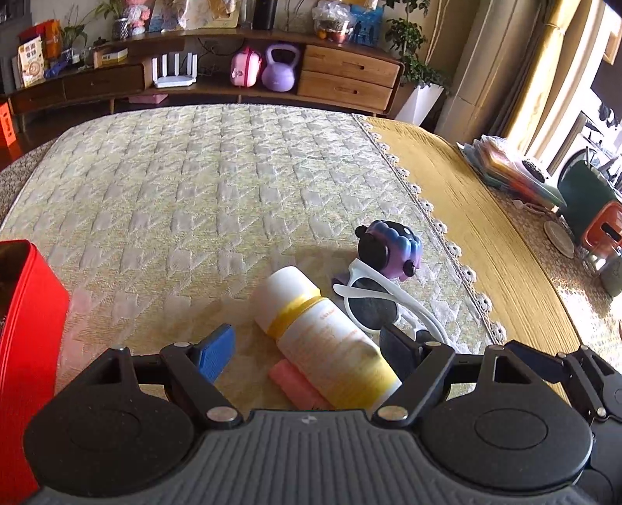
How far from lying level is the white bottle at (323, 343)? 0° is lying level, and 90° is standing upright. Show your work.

Ends: lower (379, 405); upper (267, 278)
Axis, upper to lower (right, down, forward): (0.64, 0.66, -0.40)
Up: (0.19, -0.64, -0.75)
Result: 0 degrees.

